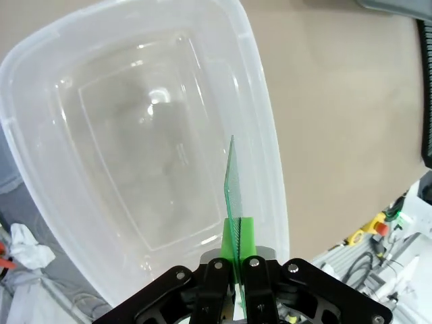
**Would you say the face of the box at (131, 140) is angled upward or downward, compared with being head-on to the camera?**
down

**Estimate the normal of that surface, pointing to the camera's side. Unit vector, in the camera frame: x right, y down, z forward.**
(0.32, 0.31, -0.90)

